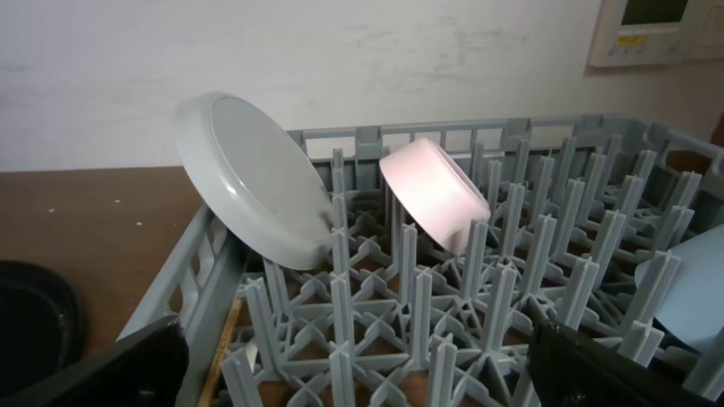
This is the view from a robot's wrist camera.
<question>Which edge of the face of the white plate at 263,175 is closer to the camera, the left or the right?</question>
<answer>Left</answer>
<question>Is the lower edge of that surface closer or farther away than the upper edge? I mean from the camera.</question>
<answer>Closer</answer>
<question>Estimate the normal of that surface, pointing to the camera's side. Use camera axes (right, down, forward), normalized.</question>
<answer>(0.82, -0.51, -0.26)</answer>
